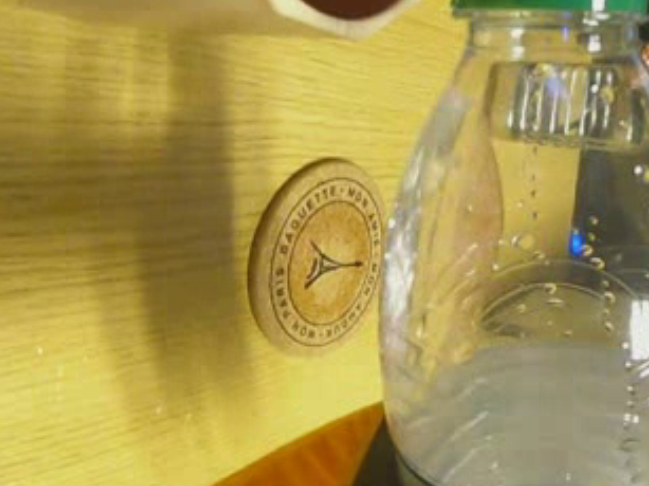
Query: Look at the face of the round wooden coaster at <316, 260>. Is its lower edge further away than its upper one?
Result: yes
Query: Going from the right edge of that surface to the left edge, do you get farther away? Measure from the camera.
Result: no
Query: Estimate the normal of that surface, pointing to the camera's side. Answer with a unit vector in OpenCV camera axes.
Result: (0.77, 0.10, -0.63)
